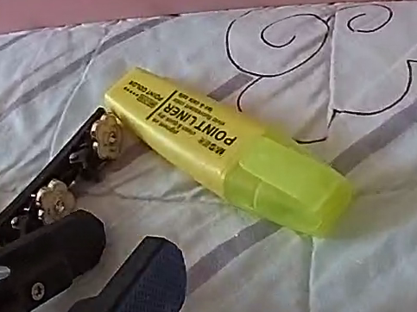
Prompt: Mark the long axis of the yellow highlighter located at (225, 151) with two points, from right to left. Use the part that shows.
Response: (342, 216) and (112, 81)

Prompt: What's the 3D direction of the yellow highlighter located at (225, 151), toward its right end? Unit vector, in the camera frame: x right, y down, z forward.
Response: x=0.62, y=0.38, z=-0.68

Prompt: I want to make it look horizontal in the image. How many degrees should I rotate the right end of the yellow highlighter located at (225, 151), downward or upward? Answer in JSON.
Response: {"turn": "up", "degrees": 31}

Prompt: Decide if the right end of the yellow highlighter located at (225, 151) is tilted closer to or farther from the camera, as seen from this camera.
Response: closer

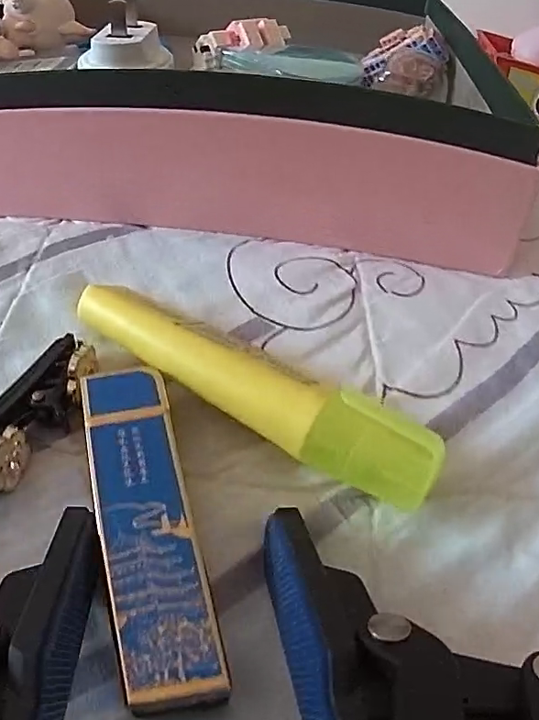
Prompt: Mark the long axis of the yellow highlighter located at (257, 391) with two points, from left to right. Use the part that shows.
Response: (79, 297) and (433, 488)

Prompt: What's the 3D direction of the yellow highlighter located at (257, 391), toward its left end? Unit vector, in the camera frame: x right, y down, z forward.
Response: x=-0.84, y=-0.43, z=0.33

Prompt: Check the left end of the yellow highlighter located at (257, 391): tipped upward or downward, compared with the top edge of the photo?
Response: up

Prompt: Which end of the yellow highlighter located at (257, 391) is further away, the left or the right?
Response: the left end

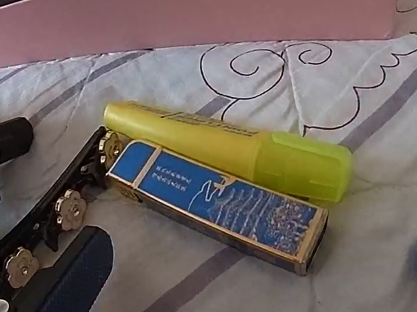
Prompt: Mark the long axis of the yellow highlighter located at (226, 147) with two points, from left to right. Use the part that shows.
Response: (105, 110) and (349, 182)

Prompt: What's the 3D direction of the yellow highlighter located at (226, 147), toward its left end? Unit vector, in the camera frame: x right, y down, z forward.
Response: x=-0.85, y=-0.27, z=0.45

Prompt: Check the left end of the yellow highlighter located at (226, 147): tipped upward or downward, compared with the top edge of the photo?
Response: up

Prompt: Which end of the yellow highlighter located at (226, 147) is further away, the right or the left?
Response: the left end

